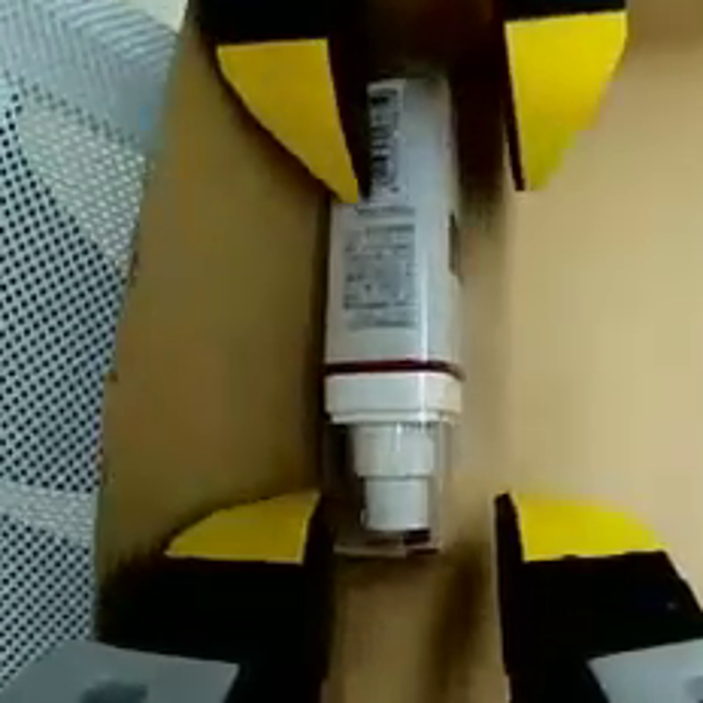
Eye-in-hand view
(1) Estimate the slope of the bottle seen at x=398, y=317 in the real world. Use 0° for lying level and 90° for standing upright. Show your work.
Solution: Ends: upper x=409, y=78; lower x=388, y=554
Axis, lower to upper (right, down, forward): (0.06, -0.99, 0.12)
Up: (-0.33, -0.21, -0.92)
Result: 5 deg
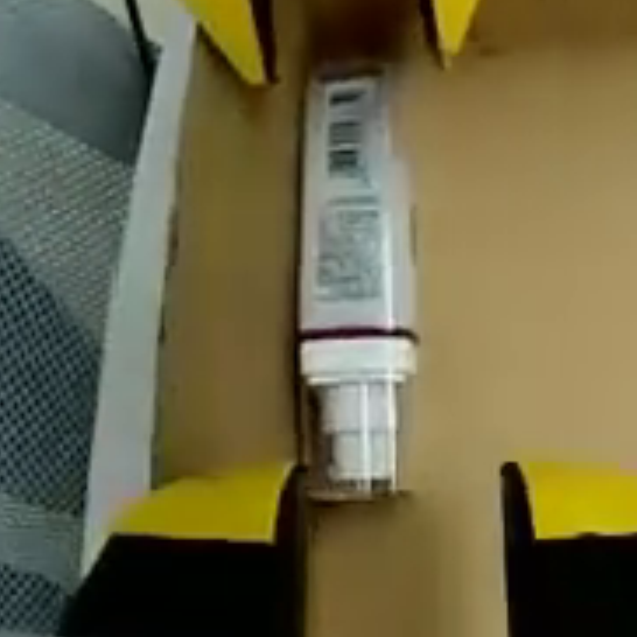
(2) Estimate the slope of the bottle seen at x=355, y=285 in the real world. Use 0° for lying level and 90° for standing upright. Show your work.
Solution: Ends: lower x=363, y=498; upper x=350, y=71
Axis, upper to lower (right, down, forward): (0.01, 0.99, -0.17)
Up: (-0.26, -0.24, -0.94)
Result: 5 deg
